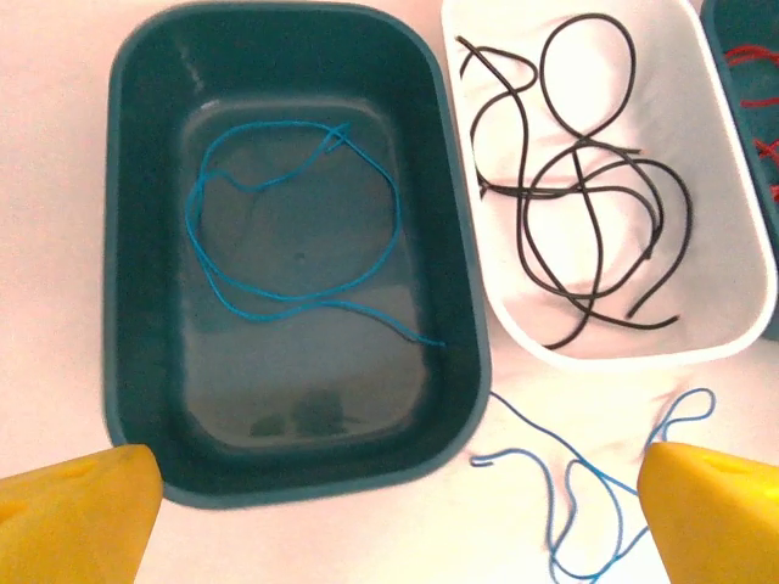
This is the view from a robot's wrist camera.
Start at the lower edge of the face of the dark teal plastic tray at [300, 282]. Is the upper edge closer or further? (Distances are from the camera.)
further

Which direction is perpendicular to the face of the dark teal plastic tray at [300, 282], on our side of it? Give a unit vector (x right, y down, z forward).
x=0.13, y=-0.25, z=-0.96

